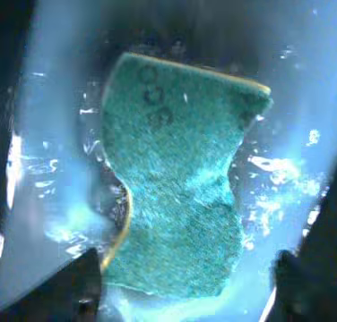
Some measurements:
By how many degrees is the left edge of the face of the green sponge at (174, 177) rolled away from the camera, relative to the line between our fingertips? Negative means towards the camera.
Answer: -8
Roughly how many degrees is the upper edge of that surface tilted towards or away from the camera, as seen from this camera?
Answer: Towards by 23°
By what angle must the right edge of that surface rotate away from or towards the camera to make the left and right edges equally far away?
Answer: Turn it towards the camera by 5°
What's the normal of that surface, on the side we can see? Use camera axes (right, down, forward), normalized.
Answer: [0.07, 0.33, -0.94]
